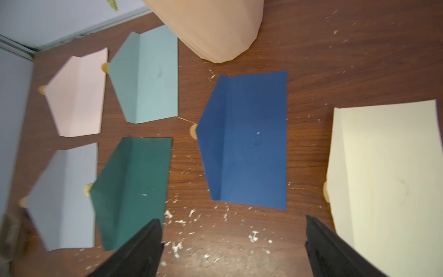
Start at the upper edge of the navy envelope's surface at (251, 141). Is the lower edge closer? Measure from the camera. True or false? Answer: True
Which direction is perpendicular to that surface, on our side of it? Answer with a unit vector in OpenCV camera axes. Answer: [-0.28, -0.23, -0.93]
